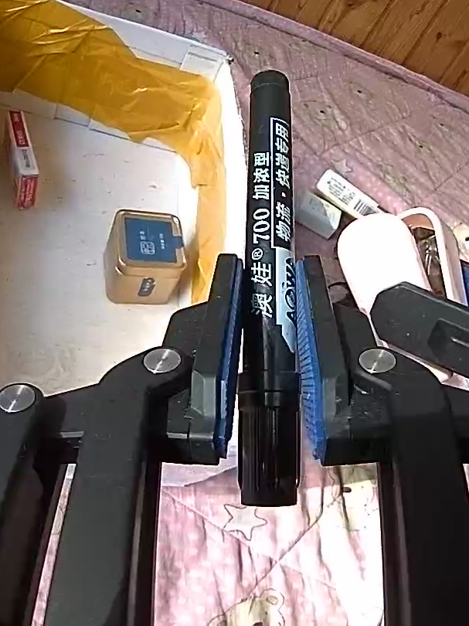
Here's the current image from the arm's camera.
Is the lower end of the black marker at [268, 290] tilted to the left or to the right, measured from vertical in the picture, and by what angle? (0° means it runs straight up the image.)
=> 0 deg
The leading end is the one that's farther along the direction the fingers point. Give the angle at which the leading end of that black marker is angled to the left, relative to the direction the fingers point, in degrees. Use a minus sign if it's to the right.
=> -1
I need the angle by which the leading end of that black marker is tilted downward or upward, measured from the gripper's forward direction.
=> up by 35 deg
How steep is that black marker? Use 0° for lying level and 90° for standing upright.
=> 10 deg
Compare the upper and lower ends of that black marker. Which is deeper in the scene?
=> upper
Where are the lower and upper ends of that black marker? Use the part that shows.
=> [267, 506] and [269, 70]
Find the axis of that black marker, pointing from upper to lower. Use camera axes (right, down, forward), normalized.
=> x=-0.04, y=0.94, z=-0.32
